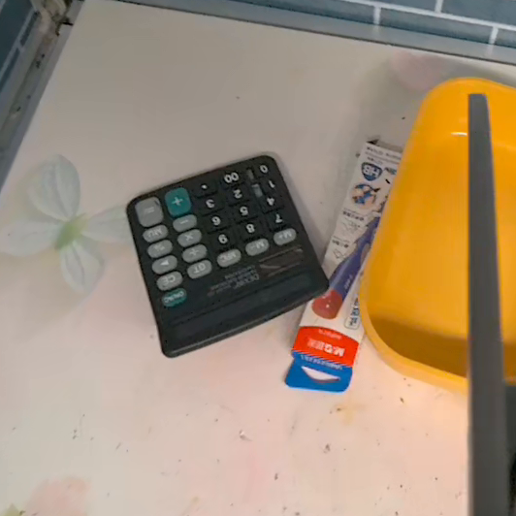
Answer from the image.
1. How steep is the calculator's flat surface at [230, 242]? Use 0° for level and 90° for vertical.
8 deg
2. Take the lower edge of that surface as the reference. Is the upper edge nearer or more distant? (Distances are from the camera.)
More distant
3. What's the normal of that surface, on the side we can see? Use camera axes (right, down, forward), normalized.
x=-0.15, y=-0.51, z=-0.84
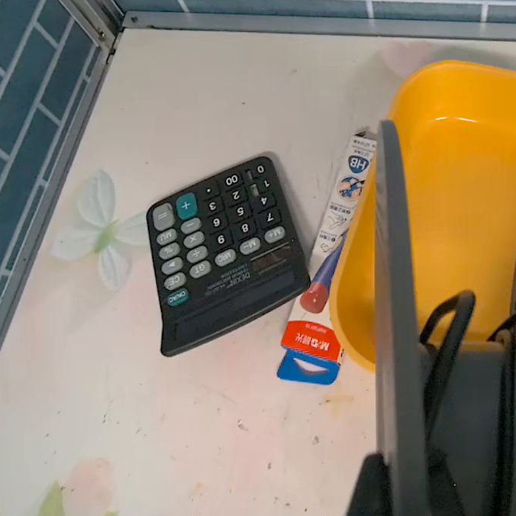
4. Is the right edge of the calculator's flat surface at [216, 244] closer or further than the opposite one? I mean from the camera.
Closer
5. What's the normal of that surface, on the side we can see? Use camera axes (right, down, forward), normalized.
x=-0.34, y=-0.42, z=-0.84
